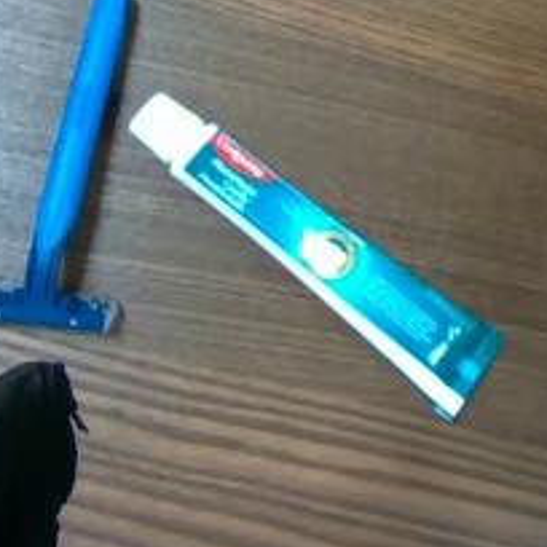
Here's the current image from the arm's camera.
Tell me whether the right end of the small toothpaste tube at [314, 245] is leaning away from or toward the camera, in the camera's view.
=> away from the camera
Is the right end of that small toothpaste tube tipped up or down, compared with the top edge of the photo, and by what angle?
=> down by 38°
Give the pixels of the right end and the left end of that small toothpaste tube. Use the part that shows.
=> [484, 378] and [141, 108]
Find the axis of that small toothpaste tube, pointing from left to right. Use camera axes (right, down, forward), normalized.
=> (0.78, 0.61, 0.12)
